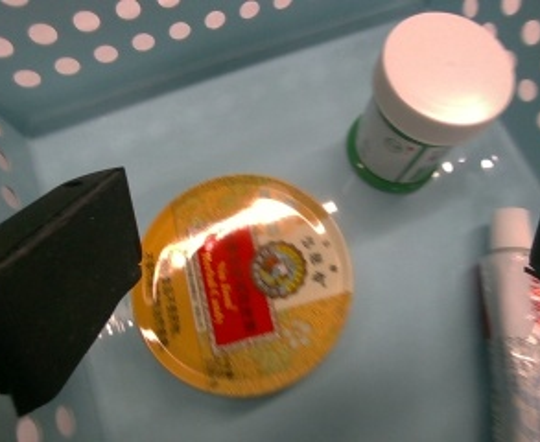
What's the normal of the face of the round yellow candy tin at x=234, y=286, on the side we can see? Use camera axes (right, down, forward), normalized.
[-0.01, -0.26, -0.97]
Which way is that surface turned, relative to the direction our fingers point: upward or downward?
Up.
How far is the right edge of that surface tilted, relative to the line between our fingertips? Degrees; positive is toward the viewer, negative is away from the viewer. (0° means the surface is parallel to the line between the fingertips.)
-5
